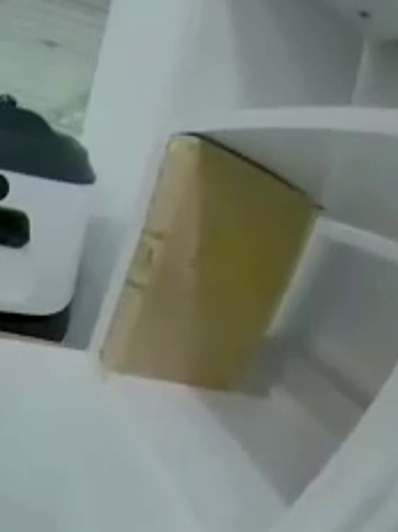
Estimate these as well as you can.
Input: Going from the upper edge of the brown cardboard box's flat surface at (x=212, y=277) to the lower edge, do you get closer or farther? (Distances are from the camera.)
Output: farther
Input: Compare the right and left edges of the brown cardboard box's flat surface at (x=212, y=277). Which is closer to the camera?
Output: the left edge
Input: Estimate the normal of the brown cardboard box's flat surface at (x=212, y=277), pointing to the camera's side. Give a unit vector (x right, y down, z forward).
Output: [0.52, 0.27, -0.81]
